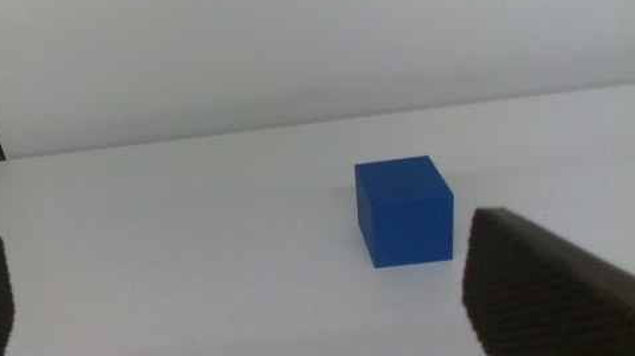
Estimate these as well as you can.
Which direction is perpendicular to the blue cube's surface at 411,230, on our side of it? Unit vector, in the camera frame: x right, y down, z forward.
(0.12, 0.52, -0.85)
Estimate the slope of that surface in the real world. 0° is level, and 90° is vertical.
90°
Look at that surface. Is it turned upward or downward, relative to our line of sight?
down
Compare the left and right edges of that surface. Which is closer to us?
left
